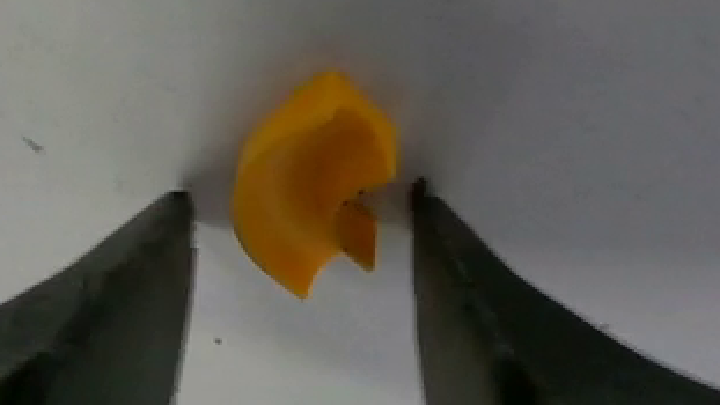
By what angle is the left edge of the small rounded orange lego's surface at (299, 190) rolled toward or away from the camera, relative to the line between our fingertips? Away by 2°.
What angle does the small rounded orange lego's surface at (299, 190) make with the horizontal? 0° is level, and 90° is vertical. 6°.
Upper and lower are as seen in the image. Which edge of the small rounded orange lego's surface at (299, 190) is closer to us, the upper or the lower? Upper.
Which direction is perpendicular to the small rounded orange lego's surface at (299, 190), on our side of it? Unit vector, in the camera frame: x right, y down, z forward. (-0.03, 0.70, -0.71)
